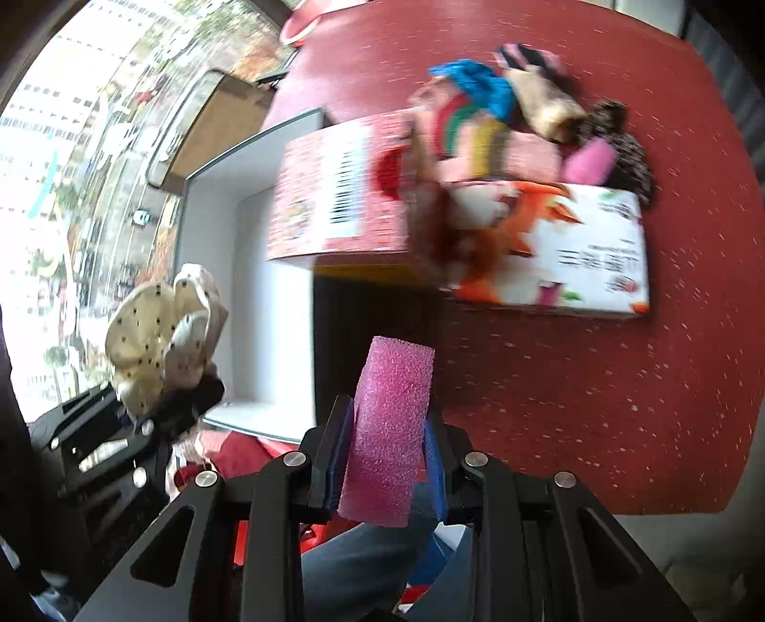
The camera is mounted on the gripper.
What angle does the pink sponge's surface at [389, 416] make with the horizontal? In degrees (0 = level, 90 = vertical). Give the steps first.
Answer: Normal (right, down, forward): [0.00, -0.41, -0.91]
Up: [-0.37, -0.07, -0.93]
Result: 29 degrees
